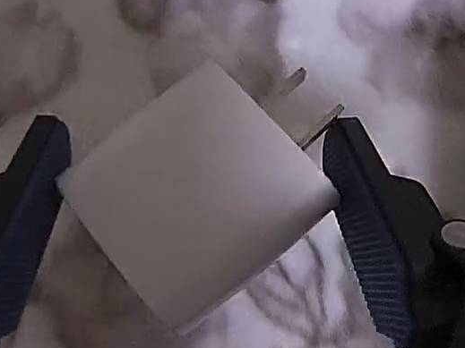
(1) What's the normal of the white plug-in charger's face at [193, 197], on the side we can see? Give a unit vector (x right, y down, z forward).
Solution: [-0.05, -0.14, -0.99]
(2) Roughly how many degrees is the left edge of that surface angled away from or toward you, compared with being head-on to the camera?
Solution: Away by 7 degrees
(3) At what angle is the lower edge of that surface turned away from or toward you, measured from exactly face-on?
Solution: Toward by 6 degrees
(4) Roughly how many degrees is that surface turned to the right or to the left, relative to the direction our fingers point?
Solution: Left by 10 degrees
